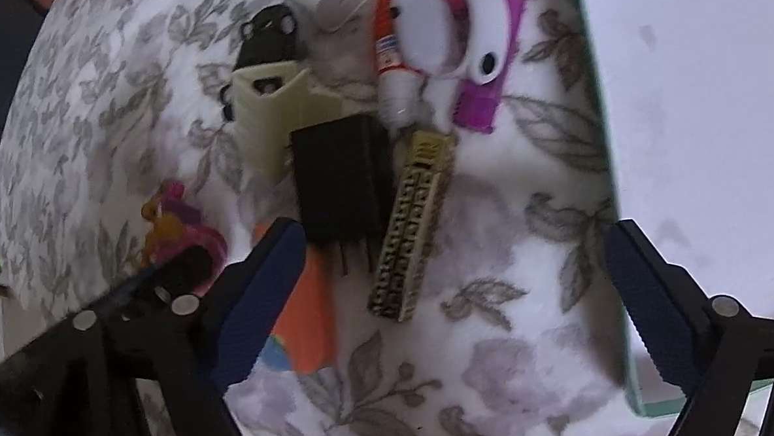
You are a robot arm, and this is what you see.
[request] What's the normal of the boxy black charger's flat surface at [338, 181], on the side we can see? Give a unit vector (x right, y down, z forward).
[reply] [-0.29, 0.00, -0.96]
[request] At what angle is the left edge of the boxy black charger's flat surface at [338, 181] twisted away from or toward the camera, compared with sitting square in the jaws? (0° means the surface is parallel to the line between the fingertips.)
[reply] 8 degrees away
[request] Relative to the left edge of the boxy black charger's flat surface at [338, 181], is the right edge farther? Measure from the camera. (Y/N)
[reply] N
